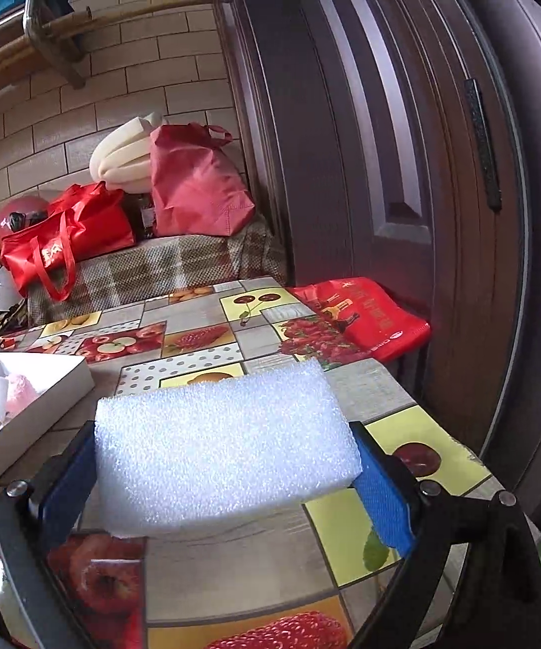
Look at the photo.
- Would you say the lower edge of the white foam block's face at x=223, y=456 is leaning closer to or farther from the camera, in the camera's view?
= Closer
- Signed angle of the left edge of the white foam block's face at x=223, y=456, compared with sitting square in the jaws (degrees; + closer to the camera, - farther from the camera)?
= -3
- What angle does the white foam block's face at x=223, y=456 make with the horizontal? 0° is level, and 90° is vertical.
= 29°
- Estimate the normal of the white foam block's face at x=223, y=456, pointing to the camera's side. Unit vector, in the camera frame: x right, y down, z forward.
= (0.08, -0.65, -0.76)
